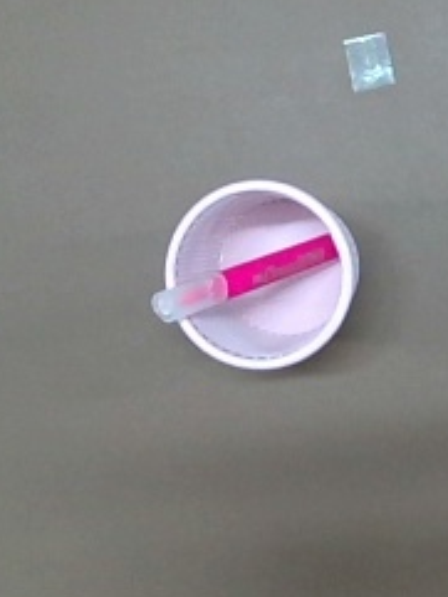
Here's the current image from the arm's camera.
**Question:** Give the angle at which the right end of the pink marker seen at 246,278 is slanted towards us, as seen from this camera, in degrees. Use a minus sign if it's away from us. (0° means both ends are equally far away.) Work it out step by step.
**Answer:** Ends: right 335,245; left 155,311
Axis, left to right (right, down, forward): (0.72, -0.28, 0.63)
Result: -41

